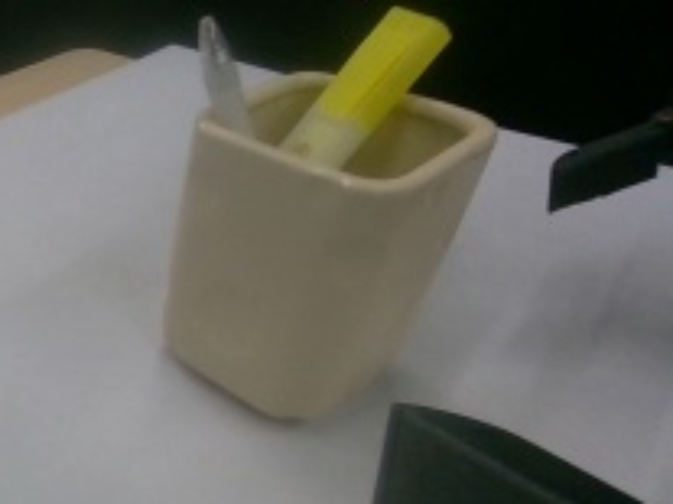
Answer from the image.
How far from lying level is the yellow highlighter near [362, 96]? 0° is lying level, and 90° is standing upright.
52 deg

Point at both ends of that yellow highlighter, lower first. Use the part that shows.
[303, 166] and [429, 17]

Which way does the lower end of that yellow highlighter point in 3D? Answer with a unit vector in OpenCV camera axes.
x=-0.64, y=0.77, z=-0.03

